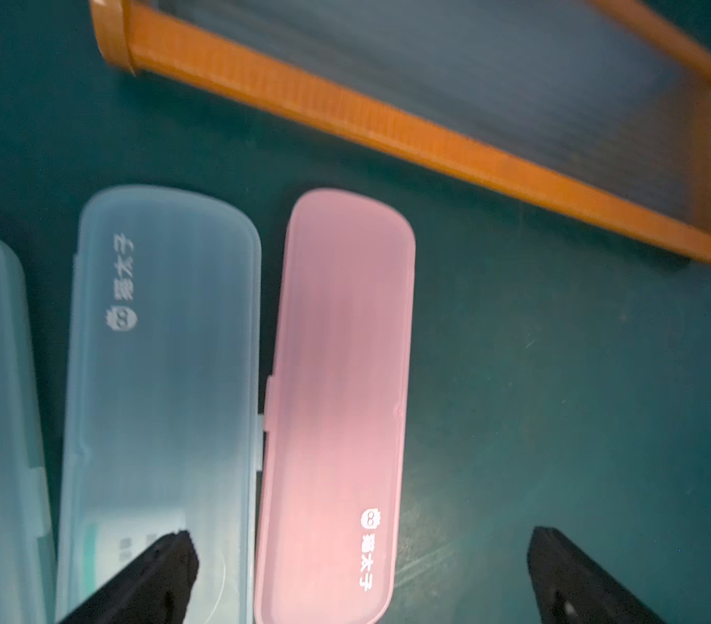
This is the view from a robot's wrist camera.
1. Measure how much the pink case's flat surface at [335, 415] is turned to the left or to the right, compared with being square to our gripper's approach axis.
to the right by 24 degrees
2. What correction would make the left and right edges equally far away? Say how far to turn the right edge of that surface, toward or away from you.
turn it toward me by 17 degrees
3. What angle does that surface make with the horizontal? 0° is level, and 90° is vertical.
1 degree
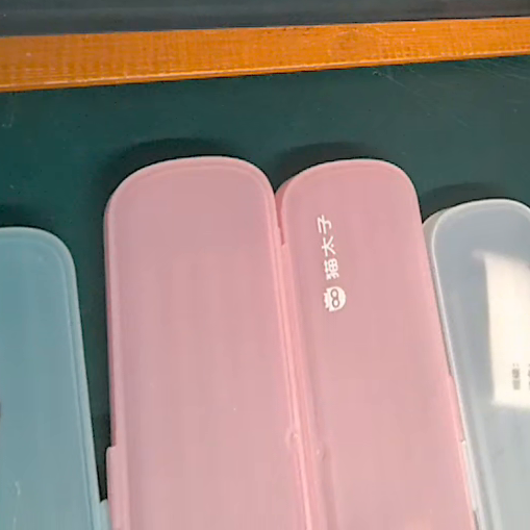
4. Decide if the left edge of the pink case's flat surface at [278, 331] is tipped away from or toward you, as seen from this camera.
toward me
